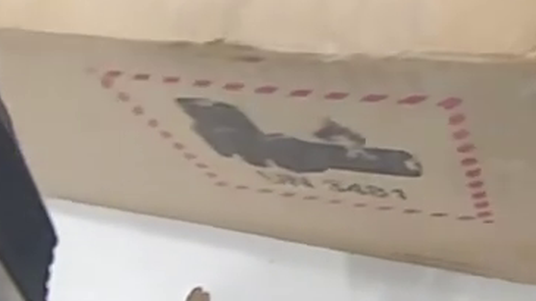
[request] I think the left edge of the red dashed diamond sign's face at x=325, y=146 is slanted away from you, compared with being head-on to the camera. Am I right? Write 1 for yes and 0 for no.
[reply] 1
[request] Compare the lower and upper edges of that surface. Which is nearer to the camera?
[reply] upper
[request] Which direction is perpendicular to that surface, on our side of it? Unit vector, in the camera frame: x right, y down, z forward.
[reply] x=-0.25, y=0.91, z=-0.33
